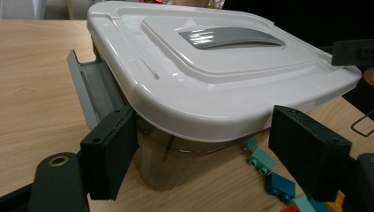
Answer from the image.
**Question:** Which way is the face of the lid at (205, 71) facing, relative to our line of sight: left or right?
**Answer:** Right

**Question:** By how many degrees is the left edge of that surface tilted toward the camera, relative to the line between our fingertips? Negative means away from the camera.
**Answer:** 14

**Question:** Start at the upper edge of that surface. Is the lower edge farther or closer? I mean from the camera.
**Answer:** Closer

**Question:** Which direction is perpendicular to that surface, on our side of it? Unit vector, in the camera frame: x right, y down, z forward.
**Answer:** (0.24, -0.70, -0.67)

